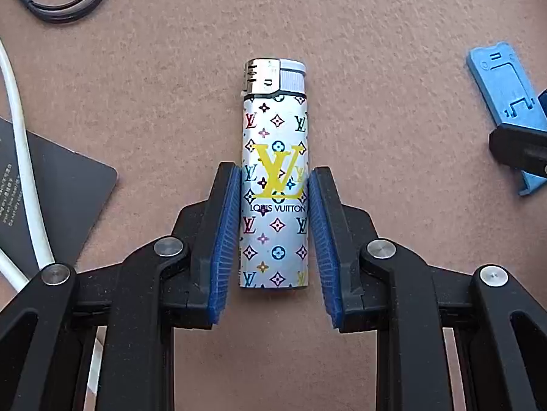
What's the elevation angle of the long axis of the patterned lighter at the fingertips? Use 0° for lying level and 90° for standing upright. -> 3 deg.
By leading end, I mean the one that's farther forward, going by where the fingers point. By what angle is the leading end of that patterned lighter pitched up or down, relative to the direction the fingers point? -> Up by 52 deg.
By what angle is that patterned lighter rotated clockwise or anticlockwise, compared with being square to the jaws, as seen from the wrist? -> Clockwise by 1 deg.
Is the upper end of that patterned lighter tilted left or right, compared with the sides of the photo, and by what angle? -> Right by 1 deg.
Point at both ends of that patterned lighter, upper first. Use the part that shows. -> (276,58) and (273,289)
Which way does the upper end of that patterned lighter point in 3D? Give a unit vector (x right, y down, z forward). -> x=0.01, y=-1.00, z=0.04
